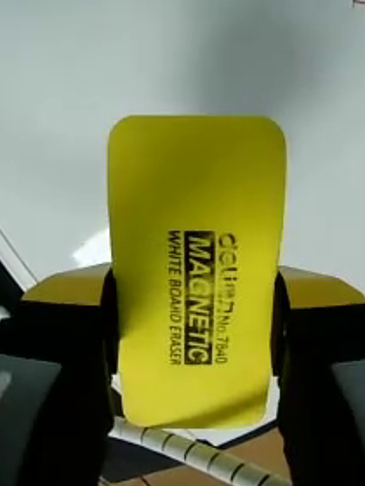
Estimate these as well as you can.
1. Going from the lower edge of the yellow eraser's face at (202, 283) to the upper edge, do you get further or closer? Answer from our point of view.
closer
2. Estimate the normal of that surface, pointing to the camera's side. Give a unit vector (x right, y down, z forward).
[-0.04, 0.30, -0.95]
